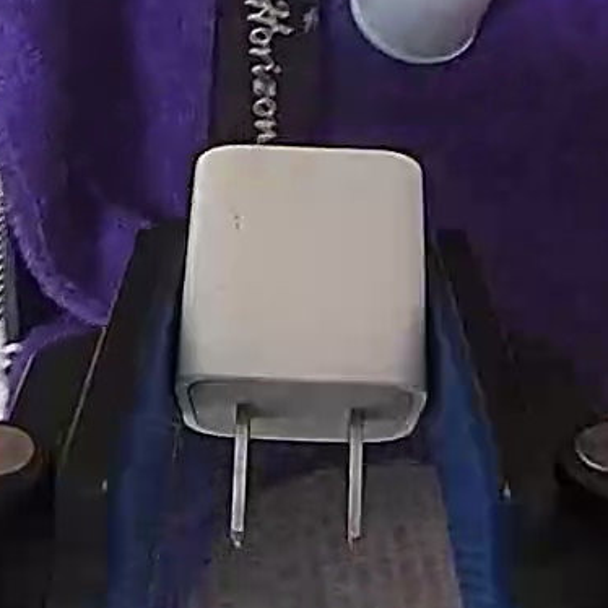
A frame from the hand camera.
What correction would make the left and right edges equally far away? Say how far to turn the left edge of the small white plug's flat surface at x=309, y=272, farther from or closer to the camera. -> turn it 2 deg farther from the camera
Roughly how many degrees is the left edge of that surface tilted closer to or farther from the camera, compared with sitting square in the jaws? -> 1 deg closer to the camera
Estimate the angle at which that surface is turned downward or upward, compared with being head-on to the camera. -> 21 deg upward
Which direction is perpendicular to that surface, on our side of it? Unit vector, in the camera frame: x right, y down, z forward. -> [0.03, -0.32, -0.95]
